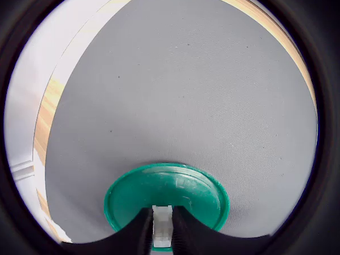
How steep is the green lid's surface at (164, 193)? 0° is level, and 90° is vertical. 2 degrees.
